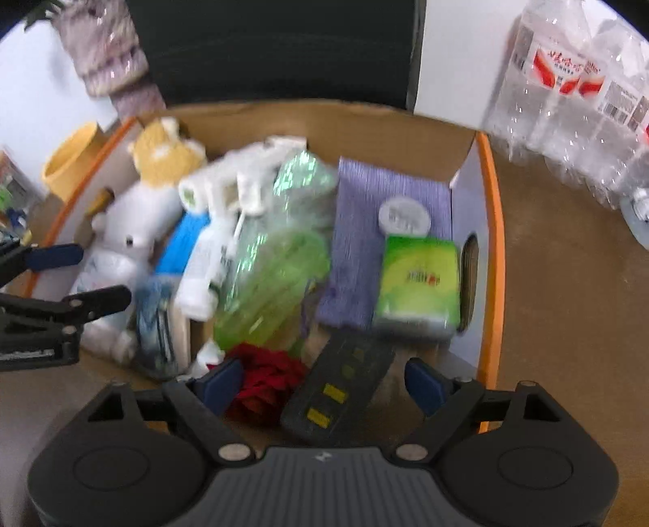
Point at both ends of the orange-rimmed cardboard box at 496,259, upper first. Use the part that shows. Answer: 484,131 and 487,388
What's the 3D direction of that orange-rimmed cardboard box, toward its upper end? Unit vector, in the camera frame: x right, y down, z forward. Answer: (0.26, -0.86, 0.44)
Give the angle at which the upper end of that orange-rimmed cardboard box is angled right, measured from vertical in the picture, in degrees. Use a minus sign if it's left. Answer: -1
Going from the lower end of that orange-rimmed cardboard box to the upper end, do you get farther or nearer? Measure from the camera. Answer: farther
